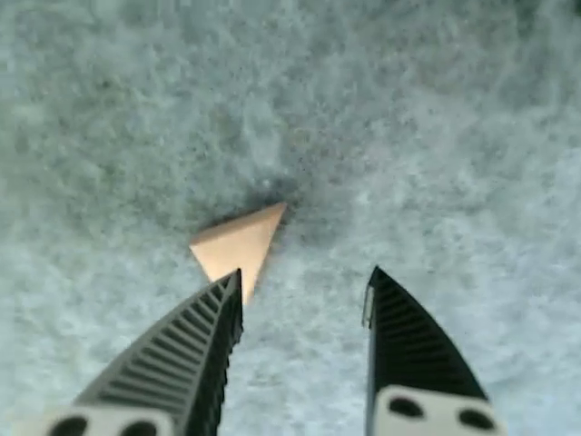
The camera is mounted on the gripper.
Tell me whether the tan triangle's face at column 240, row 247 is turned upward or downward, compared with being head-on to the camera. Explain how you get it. Normal (right, down, forward): [0.02, 0.39, -0.92]
Result: Down
